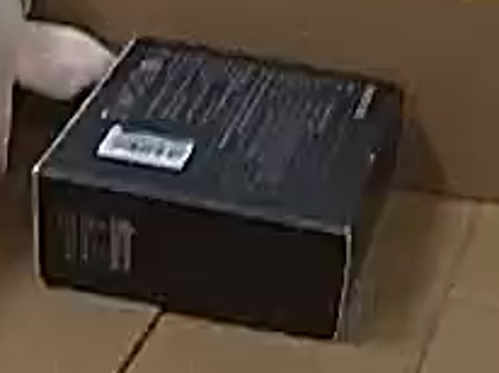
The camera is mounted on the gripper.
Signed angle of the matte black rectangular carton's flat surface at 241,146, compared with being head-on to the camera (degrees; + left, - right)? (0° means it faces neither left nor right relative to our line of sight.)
-5
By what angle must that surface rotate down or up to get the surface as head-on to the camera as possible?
turn it down by 59°
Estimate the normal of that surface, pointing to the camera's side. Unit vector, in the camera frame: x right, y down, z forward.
x=0.05, y=-0.84, z=-0.54
